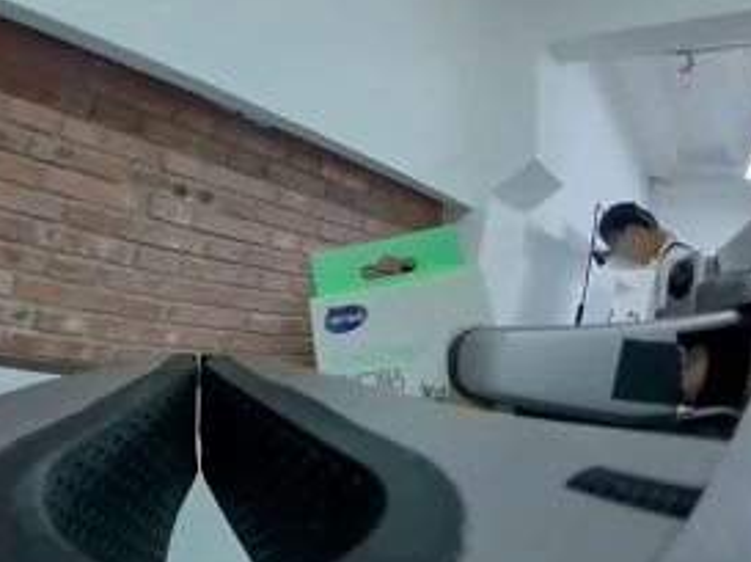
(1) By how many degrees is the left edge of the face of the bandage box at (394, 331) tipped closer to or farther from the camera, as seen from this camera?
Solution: 0 degrees
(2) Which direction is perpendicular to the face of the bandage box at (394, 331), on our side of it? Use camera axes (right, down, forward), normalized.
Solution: x=-0.05, y=-0.12, z=-0.99
